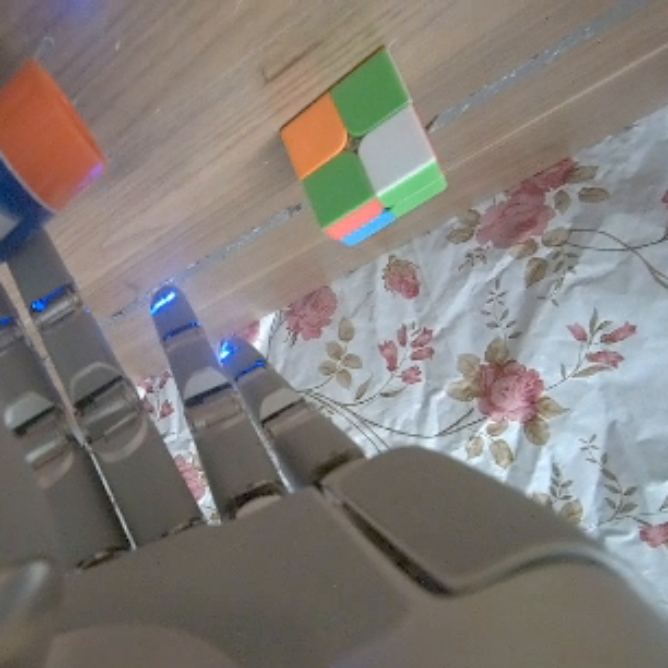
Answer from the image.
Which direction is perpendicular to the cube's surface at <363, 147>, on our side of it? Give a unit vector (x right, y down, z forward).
x=-0.24, y=0.00, z=-0.97
